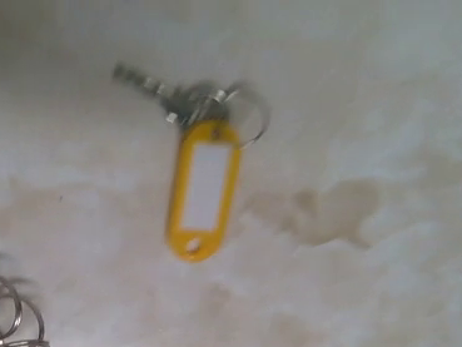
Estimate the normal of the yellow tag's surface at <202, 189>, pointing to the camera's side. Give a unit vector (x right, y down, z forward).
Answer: [0.50, 0.15, -0.85]
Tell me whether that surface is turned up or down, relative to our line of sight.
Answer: Down
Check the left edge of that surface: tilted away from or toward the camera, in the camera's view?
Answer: Toward
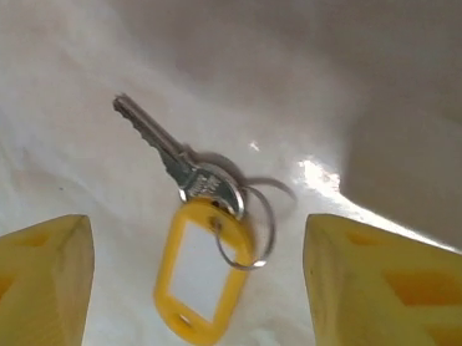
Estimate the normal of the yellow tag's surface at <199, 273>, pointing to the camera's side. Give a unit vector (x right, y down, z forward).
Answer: [-0.43, 0.48, -0.76]
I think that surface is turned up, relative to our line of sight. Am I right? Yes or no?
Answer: No
